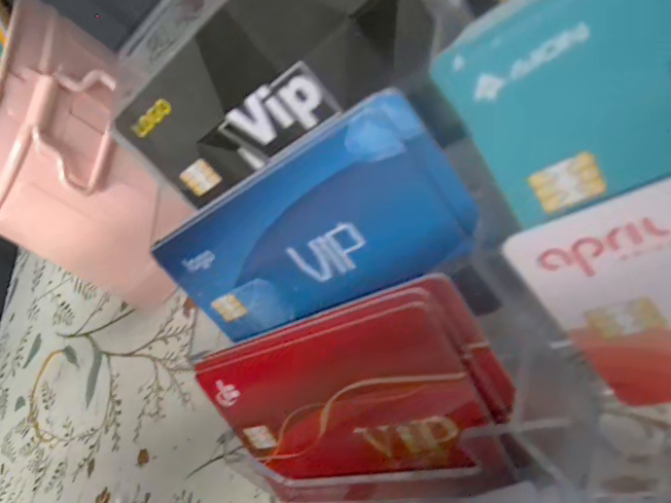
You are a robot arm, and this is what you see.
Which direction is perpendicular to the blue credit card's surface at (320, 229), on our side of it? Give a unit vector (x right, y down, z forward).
x=-0.34, y=0.70, z=-0.63
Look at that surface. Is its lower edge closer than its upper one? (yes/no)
No
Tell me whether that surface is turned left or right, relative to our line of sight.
Left
